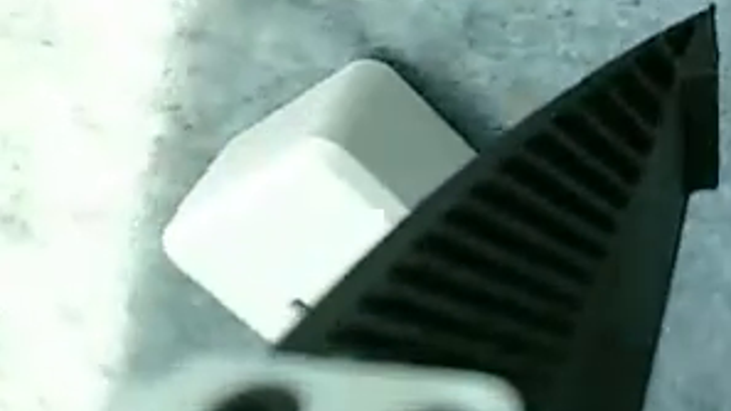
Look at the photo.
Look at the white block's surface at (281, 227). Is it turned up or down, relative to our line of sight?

Down.

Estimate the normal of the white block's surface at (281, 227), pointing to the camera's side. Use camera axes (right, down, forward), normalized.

x=-0.29, y=0.61, z=-0.73

